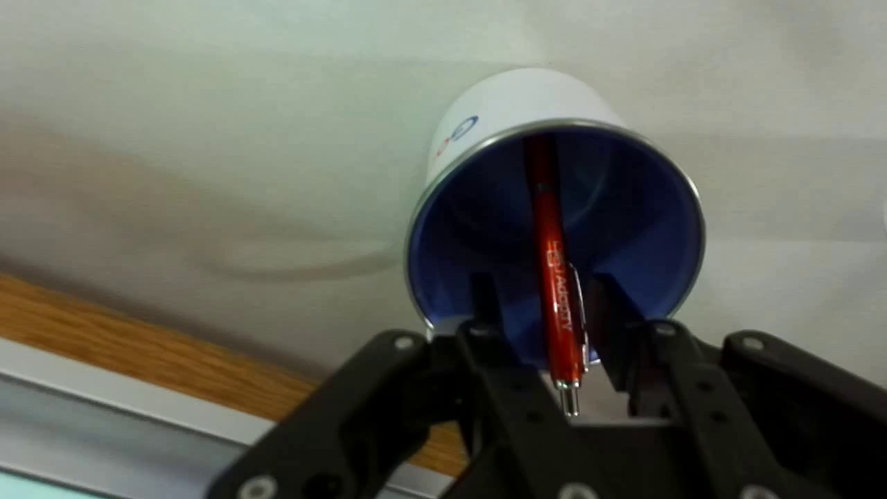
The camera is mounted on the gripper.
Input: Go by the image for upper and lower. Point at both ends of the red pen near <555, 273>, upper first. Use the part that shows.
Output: <537, 135> and <573, 415>
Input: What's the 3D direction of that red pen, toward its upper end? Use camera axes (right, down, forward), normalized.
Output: (-0.06, -0.95, 0.30)
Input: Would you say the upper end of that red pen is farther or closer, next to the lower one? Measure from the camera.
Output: farther
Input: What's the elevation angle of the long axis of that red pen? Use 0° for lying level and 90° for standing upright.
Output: 49°
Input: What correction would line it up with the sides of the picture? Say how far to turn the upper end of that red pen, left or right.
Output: turn it right by 7°
